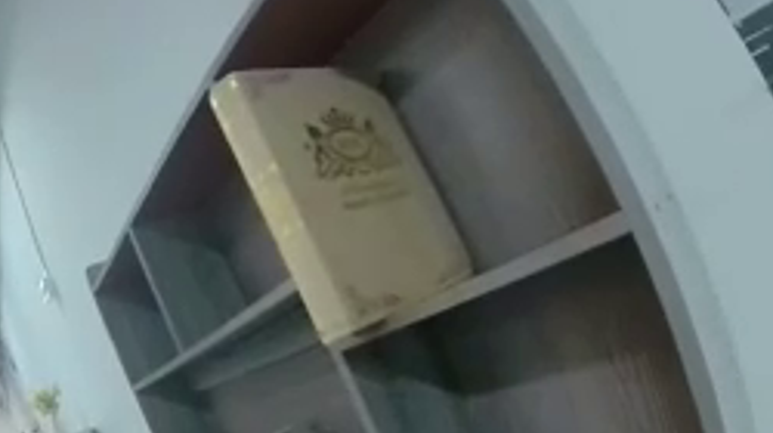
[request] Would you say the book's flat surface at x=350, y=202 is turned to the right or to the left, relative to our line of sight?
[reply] Right
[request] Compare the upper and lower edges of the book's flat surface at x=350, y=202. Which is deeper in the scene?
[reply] Upper
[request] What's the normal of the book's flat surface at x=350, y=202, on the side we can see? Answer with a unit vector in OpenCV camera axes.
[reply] (0.59, -0.43, -0.68)
